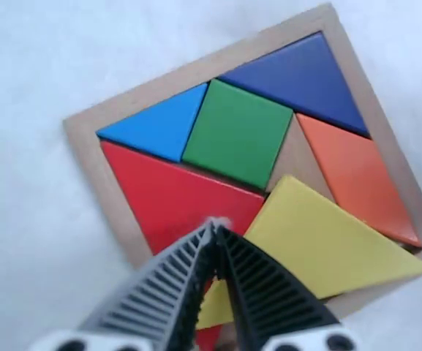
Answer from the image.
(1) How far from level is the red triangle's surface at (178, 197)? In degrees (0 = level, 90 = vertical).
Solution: 5°.
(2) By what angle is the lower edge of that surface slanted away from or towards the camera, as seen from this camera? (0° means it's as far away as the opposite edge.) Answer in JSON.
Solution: {"direction": "away", "degrees": 6}
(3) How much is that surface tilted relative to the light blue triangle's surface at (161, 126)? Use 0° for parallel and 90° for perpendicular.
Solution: 5°.
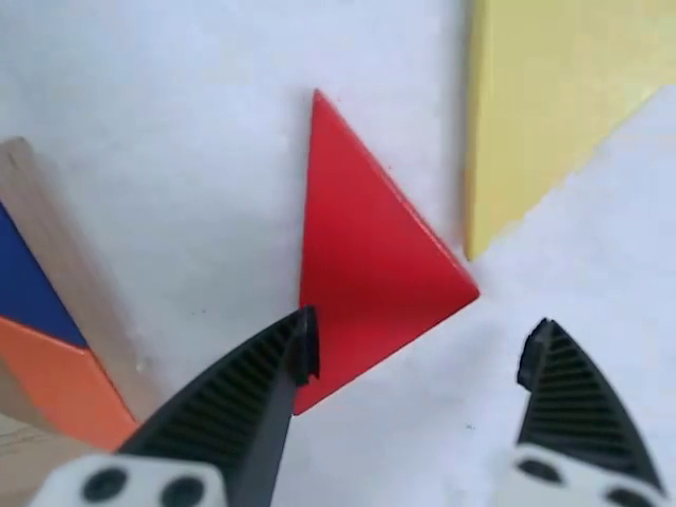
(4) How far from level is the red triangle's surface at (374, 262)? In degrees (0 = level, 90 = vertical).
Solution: 2°.
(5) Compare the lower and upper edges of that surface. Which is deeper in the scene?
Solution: Lower.
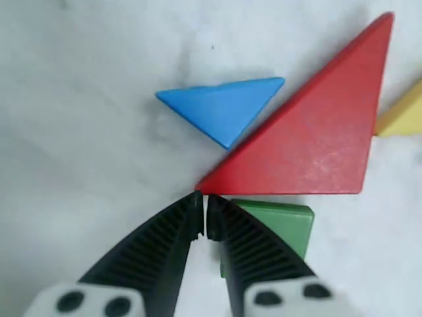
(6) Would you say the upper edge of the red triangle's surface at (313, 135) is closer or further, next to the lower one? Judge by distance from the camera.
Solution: Closer.
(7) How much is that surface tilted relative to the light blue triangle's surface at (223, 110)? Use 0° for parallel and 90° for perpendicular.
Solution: 7°.
